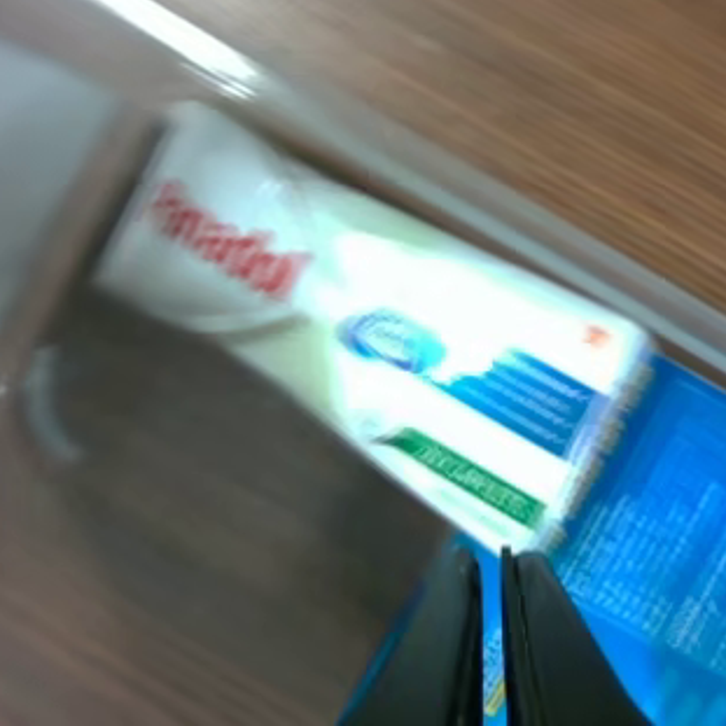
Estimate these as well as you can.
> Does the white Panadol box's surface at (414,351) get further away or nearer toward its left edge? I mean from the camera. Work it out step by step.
Normal (right, down, forward): x=-0.28, y=-0.01, z=-0.96
Result: further away
